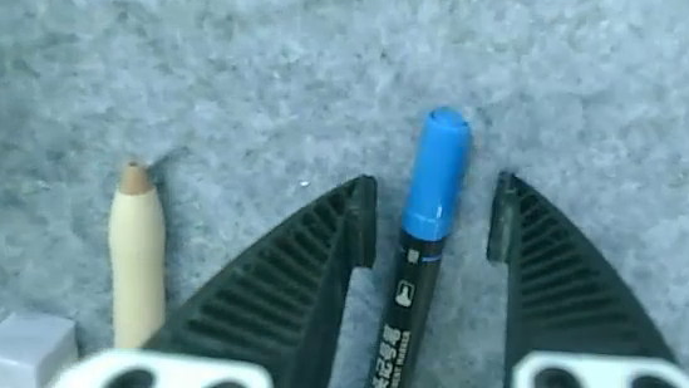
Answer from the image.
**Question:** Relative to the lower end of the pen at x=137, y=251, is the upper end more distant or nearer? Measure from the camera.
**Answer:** nearer

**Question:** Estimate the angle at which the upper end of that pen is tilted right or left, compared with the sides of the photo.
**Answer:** left by 1 degree

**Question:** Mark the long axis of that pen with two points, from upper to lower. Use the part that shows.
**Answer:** x=136, y=162 and x=139, y=346

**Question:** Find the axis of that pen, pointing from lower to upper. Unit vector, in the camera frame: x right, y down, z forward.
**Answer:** (0.09, -0.86, -0.50)

